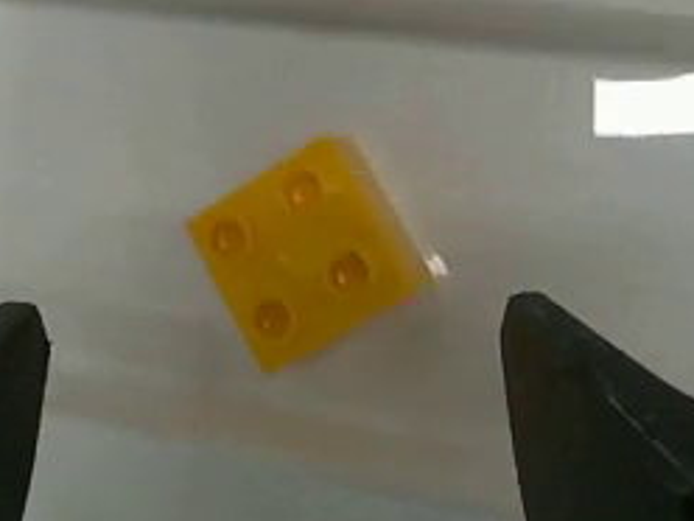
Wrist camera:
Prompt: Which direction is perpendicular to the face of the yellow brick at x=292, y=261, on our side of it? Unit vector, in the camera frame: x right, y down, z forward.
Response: (-0.28, 0.06, -0.96)

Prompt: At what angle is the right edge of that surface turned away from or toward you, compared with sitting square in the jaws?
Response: 18° toward.

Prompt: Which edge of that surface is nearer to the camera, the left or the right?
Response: Right.

